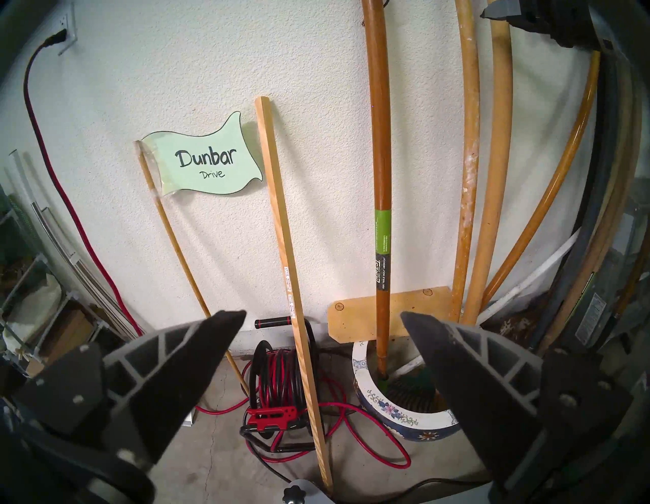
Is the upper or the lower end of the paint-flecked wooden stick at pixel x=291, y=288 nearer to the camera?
The upper end.
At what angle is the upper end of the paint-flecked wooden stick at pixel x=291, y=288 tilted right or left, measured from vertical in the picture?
10° left.
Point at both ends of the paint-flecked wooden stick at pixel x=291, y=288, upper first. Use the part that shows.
x=263, y=96 and x=331, y=494
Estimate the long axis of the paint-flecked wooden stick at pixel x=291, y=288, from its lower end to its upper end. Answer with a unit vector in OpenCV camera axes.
[-0.13, -0.97, -0.20]
